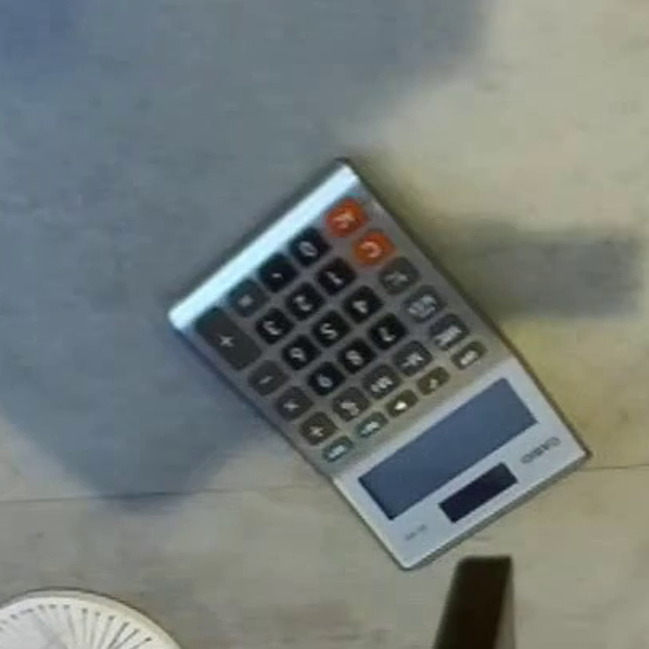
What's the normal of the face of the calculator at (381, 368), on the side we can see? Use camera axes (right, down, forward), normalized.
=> [-0.28, 0.40, -0.87]
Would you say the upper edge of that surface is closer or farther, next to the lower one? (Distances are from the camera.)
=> Closer
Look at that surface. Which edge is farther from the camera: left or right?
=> Left
